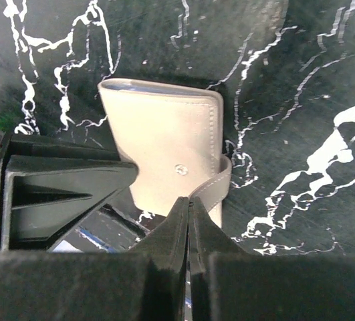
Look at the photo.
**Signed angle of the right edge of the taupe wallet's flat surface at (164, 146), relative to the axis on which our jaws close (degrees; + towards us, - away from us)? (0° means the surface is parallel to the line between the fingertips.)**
21

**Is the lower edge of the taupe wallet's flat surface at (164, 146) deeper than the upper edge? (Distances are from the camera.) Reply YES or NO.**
YES

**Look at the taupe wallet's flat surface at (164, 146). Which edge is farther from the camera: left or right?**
left

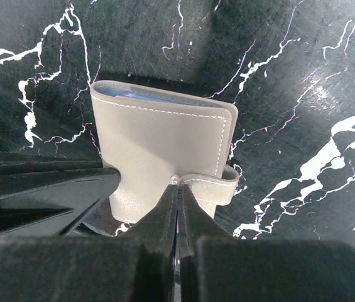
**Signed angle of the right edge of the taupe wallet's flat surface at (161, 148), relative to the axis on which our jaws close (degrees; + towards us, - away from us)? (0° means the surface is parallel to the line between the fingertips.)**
14

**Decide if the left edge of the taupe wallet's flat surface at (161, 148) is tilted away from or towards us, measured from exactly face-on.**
away

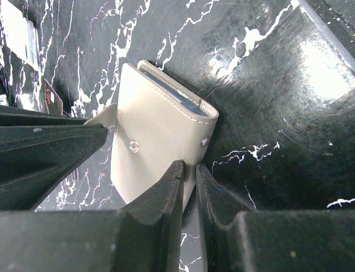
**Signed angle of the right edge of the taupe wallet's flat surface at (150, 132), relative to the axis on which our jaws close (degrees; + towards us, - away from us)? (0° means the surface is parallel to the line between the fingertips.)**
42

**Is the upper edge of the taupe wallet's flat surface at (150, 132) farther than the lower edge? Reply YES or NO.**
NO

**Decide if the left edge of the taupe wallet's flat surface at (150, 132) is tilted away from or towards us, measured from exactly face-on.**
away

